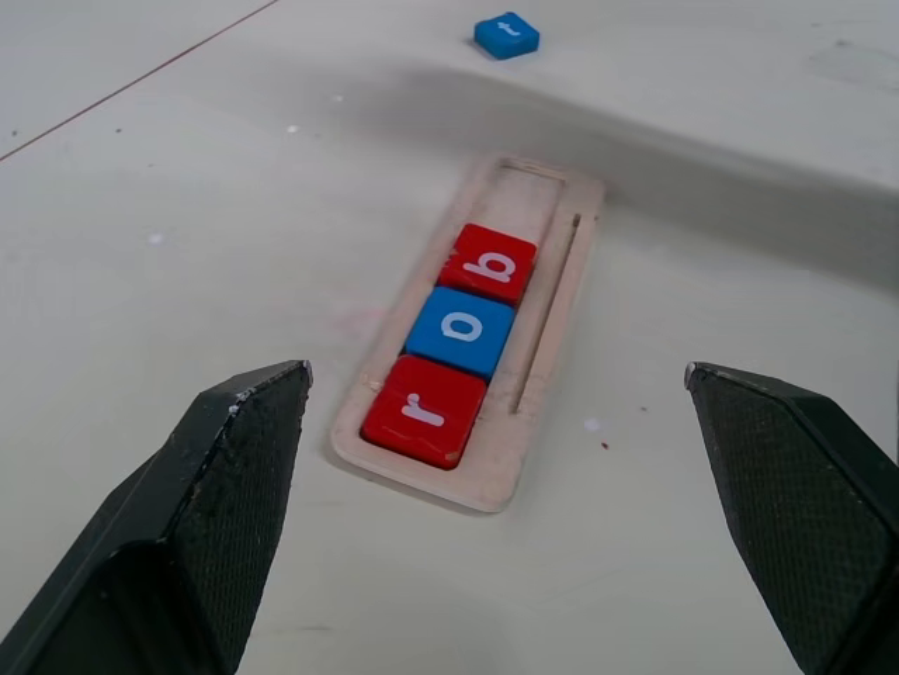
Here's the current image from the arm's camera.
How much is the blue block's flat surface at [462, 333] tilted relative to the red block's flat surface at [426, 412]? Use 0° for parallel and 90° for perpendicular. 0 degrees
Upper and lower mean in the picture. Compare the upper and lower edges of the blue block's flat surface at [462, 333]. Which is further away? the upper edge
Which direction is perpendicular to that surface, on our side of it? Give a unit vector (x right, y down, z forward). (0.06, -0.60, -0.80)
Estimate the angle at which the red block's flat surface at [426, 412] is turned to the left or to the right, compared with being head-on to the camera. 1 degree to the right
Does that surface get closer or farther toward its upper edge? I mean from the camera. farther
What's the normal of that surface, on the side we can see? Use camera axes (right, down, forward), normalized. (0.05, -0.60, -0.80)
